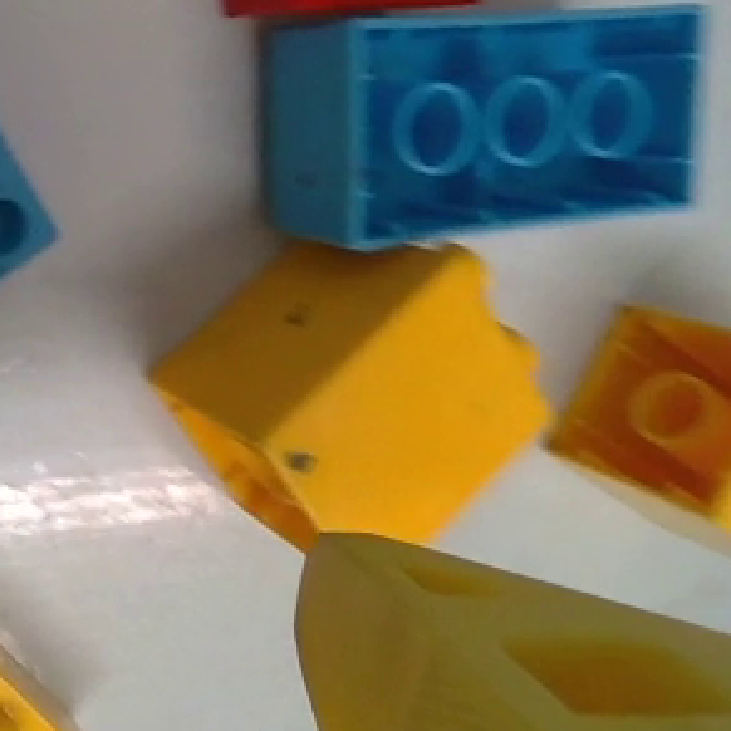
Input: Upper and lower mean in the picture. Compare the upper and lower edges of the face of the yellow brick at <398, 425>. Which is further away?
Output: lower
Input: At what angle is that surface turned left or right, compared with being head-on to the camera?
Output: 42° right
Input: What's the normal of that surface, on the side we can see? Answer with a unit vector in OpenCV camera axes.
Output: x=0.62, y=0.25, z=-0.74
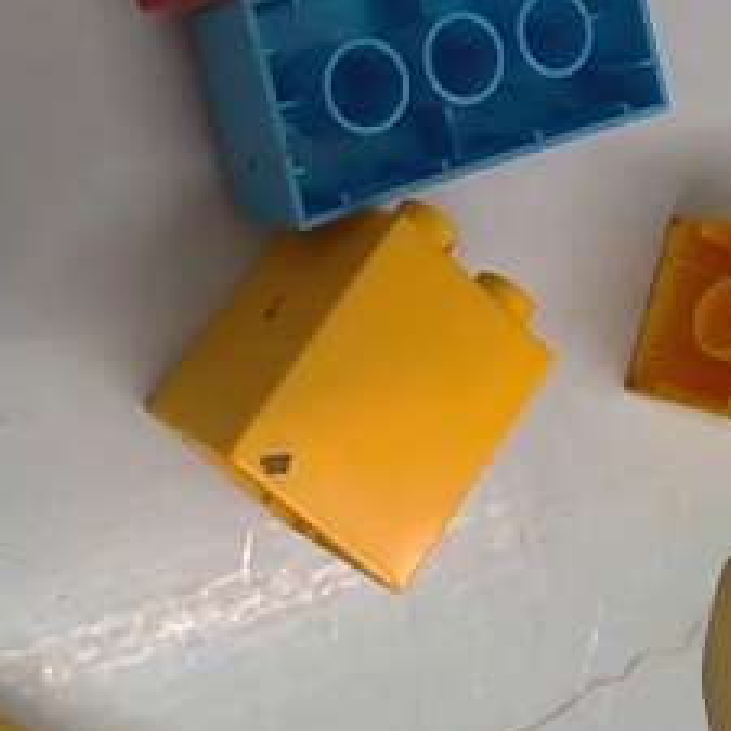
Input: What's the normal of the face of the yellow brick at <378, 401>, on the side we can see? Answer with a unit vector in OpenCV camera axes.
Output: x=0.47, y=0.14, z=-0.87
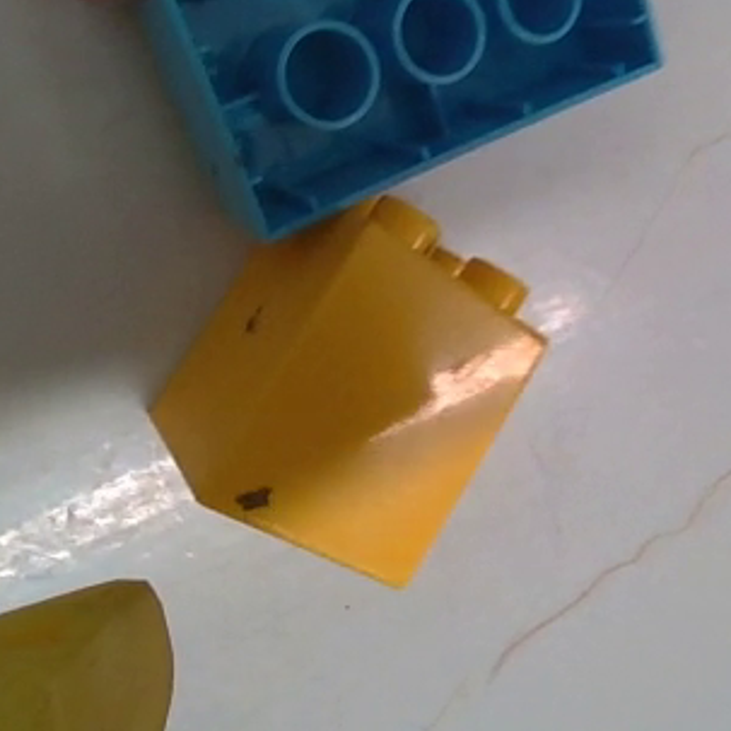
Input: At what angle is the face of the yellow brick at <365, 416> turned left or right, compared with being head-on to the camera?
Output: 23° right
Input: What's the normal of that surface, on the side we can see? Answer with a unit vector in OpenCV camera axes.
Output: x=0.37, y=0.28, z=-0.89
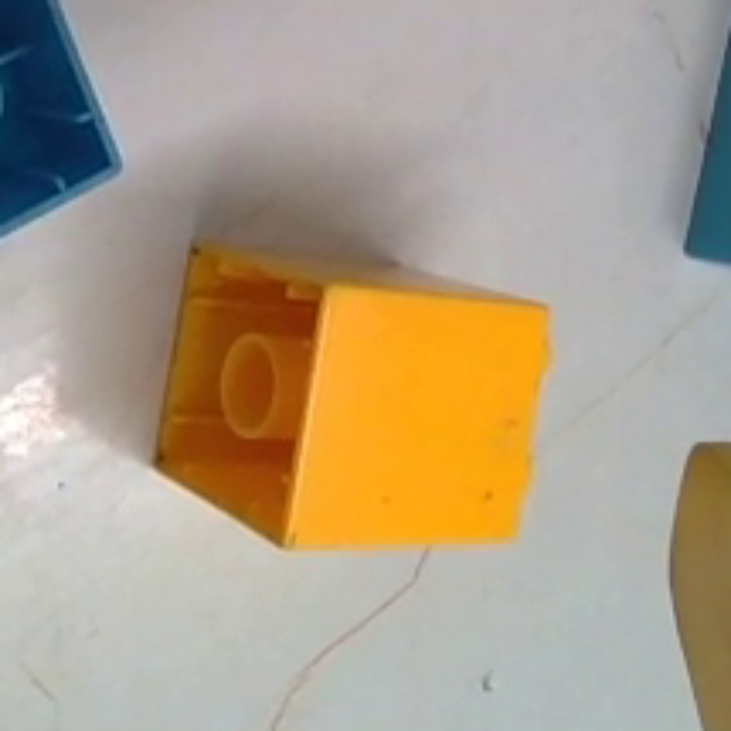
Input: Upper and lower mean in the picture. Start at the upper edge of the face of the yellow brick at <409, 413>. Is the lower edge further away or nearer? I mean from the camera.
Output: further away
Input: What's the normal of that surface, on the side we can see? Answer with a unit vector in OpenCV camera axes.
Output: x=0.61, y=0.23, z=-0.76
